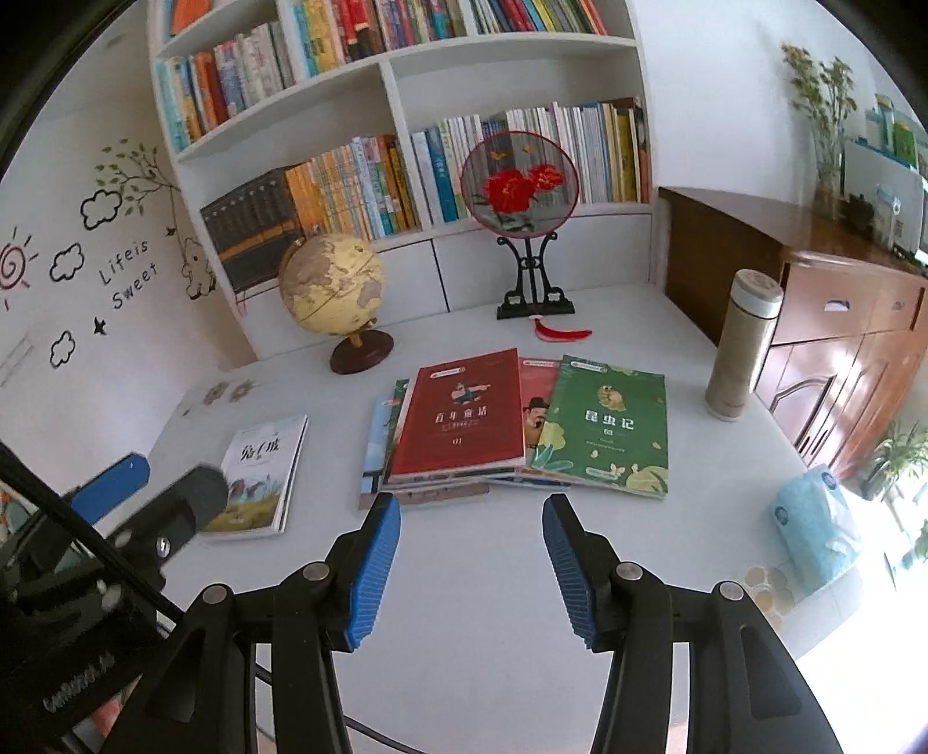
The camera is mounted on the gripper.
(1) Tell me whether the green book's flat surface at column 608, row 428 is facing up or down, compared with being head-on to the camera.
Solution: Up.
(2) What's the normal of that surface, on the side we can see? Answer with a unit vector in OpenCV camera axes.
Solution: x=-0.09, y=-0.77, z=-0.63
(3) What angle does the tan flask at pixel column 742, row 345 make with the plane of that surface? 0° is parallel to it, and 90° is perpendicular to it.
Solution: 82°.
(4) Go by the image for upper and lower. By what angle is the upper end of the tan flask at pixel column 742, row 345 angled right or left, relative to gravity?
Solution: Left by 2°.
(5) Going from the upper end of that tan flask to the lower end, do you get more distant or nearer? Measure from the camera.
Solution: More distant.
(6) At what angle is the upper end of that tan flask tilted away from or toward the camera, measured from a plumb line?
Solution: 0°.
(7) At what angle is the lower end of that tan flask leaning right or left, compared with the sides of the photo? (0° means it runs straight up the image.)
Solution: Left by 14°.
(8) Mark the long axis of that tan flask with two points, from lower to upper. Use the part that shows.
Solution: column 720, row 419 and column 756, row 270
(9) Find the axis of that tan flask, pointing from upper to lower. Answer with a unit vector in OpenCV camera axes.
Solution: x=0.22, y=0.78, z=0.58
